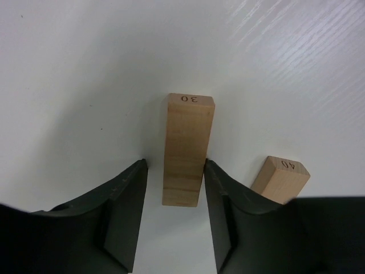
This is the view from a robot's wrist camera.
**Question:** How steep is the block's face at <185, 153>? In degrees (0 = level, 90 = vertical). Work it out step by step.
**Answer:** Normal (right, down, forward): (0.00, 0.53, -0.85)
Up: (0.00, 0.51, -0.86)
Result: 2 degrees

